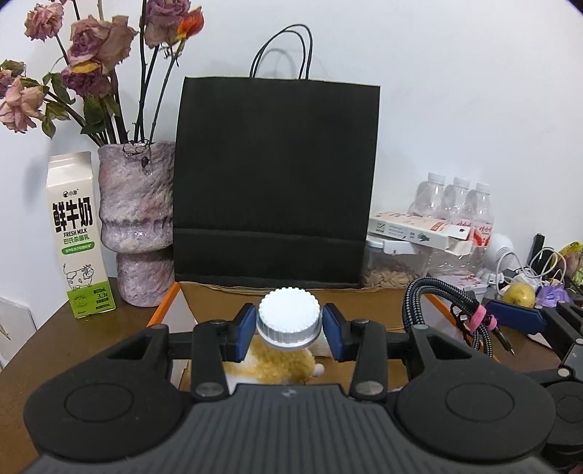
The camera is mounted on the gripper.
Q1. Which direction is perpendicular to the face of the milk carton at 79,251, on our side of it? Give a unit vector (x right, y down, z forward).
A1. x=0.67, y=0.25, z=-0.69

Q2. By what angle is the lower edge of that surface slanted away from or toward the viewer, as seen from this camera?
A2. away by 17°

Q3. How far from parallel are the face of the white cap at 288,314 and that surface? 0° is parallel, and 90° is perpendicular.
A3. 83°

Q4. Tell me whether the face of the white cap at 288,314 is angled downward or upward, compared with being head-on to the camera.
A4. up

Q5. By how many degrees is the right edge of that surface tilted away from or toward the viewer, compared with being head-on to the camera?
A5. toward by 2°

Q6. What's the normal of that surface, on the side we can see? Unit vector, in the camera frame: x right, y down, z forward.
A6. x=-0.02, y=-0.86, z=-0.51

